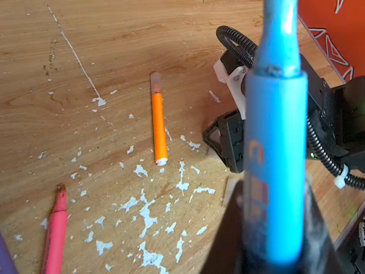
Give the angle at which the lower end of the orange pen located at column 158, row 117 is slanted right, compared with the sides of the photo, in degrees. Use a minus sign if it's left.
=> 4
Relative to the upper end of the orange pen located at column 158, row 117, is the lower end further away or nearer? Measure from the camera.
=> nearer
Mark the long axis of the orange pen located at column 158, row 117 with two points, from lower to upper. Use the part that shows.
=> column 161, row 165 and column 154, row 72
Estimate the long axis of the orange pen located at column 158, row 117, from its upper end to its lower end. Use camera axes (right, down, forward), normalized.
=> x=0.16, y=0.93, z=-0.33
